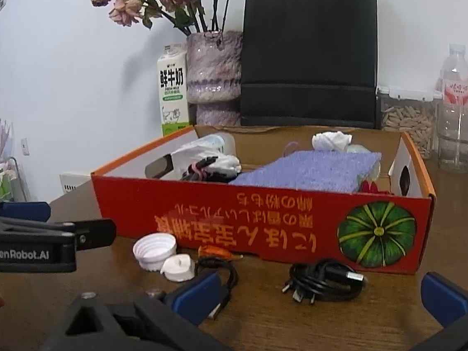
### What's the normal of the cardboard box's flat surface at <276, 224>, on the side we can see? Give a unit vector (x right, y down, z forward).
(-0.40, 0.38, -0.83)

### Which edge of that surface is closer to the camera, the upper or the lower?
the upper edge

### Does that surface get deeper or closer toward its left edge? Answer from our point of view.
deeper

